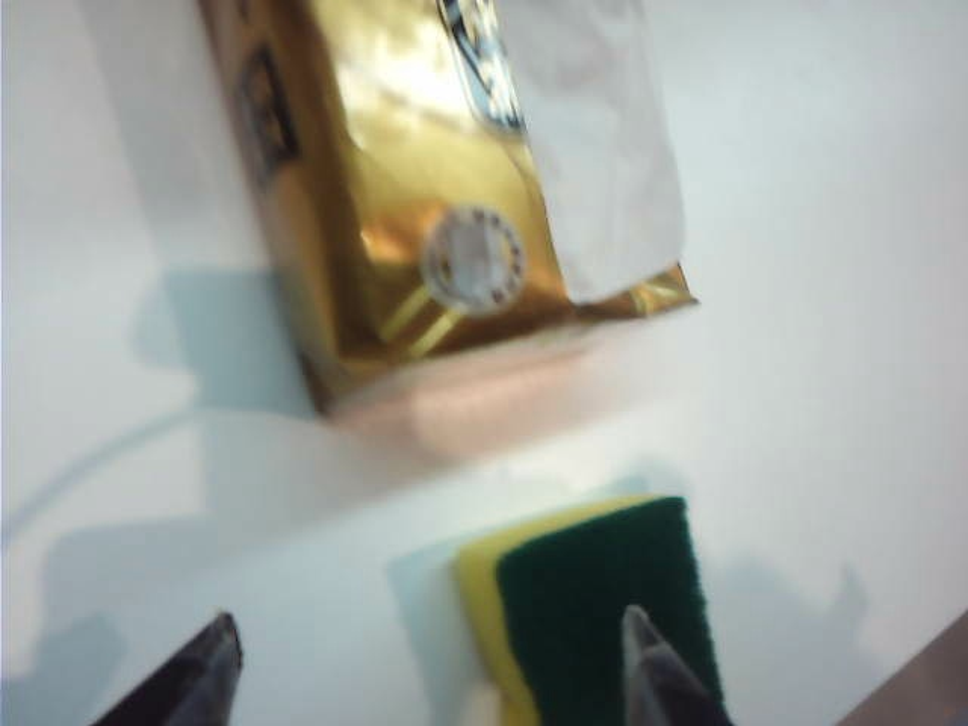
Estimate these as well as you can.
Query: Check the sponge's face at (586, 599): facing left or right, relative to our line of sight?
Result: Right.
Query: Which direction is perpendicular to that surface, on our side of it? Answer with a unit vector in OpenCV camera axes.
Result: x=0.49, y=-0.14, z=-0.86
